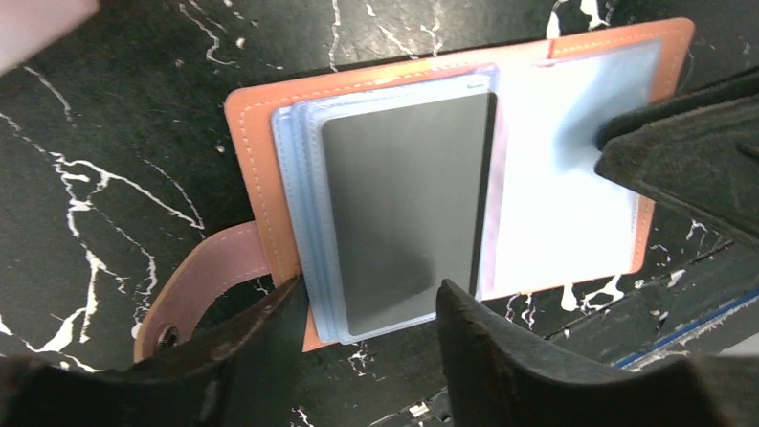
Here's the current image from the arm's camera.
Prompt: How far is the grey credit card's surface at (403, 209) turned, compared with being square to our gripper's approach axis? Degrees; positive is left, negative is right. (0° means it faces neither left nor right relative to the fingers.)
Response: -19

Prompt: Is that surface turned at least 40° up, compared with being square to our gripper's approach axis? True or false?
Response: false

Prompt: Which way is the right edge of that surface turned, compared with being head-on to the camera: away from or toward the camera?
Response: away

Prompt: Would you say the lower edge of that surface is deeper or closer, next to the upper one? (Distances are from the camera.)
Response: deeper

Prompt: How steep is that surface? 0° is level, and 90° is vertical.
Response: 3°

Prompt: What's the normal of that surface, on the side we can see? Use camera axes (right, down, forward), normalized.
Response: x=0.31, y=0.44, z=-0.84

